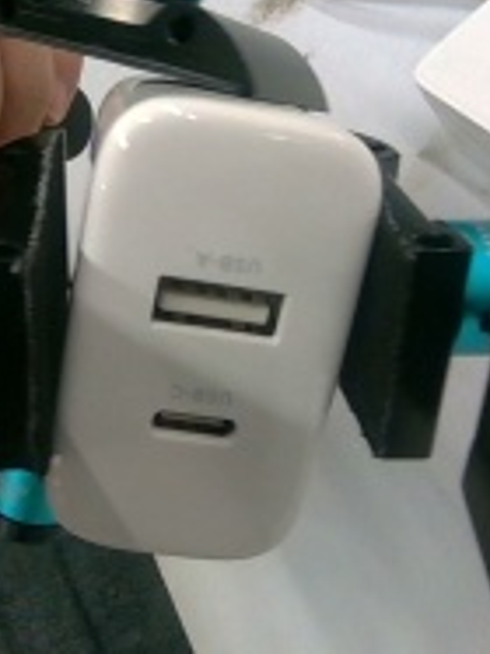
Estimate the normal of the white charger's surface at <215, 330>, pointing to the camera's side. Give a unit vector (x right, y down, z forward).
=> (0.15, 0.33, -0.93)
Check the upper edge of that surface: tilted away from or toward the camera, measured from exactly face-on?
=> Toward.
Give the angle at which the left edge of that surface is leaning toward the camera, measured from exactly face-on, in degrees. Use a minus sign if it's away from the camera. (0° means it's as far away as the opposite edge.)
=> 7
